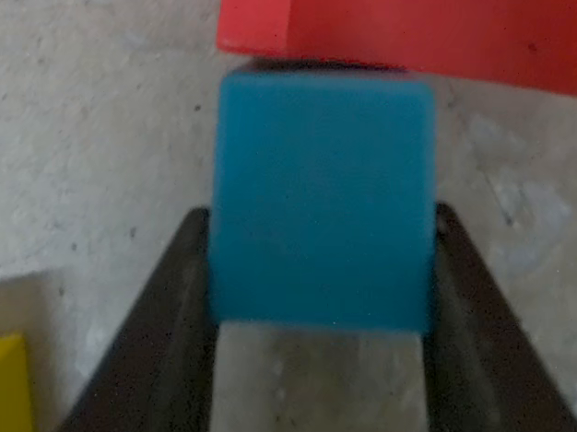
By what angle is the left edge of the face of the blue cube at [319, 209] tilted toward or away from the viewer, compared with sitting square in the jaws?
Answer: 2° away.
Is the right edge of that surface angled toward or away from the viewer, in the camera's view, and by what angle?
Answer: 1° toward.
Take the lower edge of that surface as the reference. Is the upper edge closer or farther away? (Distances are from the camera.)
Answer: Closer.
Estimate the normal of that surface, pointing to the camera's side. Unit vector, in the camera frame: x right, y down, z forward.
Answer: [-0.05, 0.25, -0.97]
